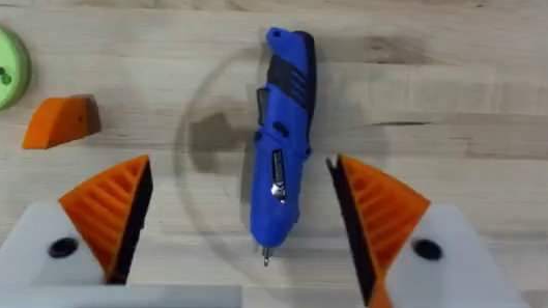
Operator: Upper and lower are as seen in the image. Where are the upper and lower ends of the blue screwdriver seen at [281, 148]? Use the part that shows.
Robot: [295, 29] and [267, 266]
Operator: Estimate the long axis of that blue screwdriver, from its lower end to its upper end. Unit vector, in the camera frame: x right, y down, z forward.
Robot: [0.12, -0.99, -0.09]
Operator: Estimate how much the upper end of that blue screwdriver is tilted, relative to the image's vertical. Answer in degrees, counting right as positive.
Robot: 7
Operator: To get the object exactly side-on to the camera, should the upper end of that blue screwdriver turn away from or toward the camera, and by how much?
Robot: turn it away from the camera by 4°
